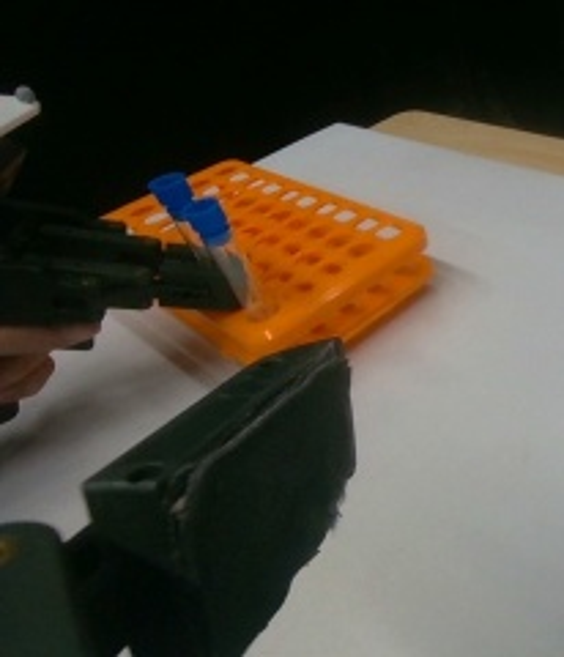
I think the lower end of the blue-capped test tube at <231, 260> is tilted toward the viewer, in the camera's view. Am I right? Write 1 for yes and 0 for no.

0

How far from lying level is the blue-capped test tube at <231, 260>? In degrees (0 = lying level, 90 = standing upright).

79 deg

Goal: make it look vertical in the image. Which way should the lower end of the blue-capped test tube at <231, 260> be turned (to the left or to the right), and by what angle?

turn it 30 deg left

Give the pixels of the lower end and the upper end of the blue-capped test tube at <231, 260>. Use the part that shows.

<263, 317> and <196, 200>

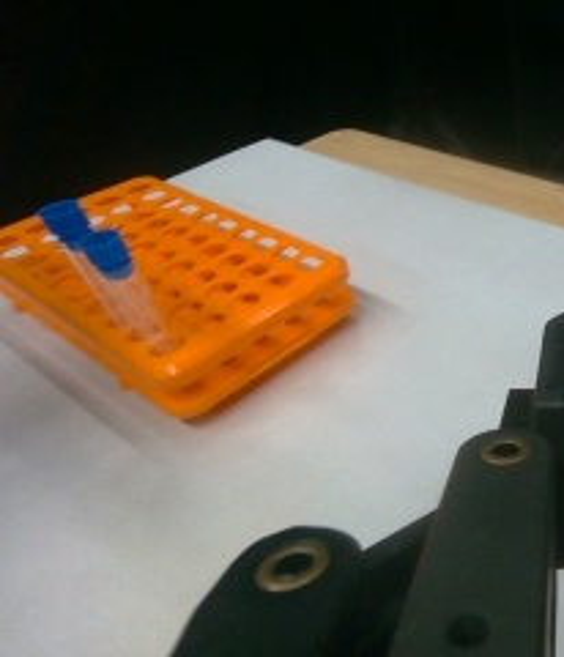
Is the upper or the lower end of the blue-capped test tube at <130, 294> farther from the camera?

lower

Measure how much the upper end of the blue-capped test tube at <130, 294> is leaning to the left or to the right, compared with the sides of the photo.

28 deg left

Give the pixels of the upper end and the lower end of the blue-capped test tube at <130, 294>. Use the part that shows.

<95, 230> and <162, 354>

